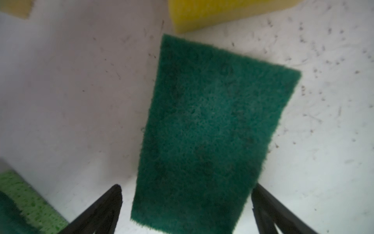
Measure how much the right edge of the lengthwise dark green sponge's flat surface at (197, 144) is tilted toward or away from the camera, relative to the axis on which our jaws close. Toward by 6 deg
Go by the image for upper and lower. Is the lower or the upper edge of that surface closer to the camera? Upper
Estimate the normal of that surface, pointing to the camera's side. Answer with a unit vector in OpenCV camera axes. x=-0.08, y=0.21, z=-0.97
